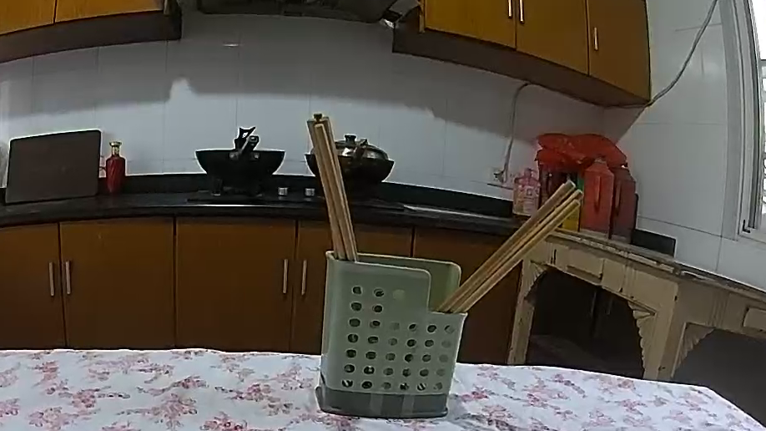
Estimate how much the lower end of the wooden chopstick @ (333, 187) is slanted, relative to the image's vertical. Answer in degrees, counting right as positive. 13
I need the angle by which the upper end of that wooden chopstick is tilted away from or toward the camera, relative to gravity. 18° toward
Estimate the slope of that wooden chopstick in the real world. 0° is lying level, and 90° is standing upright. 66°
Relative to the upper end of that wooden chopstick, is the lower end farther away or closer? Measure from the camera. Farther away
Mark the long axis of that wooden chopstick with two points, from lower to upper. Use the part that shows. (348, 261) and (316, 114)
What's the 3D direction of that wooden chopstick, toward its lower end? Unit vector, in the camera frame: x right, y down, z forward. x=0.14, y=0.92, z=0.37
